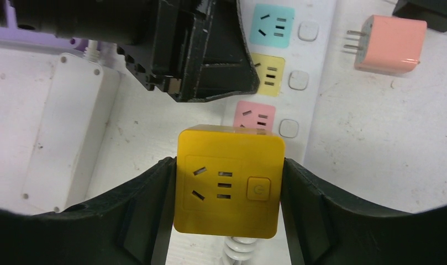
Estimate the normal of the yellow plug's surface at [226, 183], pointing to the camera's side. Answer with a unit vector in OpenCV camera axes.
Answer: [-0.05, 0.07, -1.00]
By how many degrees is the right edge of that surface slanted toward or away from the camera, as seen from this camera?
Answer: Toward by 2 degrees
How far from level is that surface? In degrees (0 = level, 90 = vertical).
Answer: 6 degrees
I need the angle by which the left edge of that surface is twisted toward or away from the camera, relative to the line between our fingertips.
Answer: Away by 1 degree
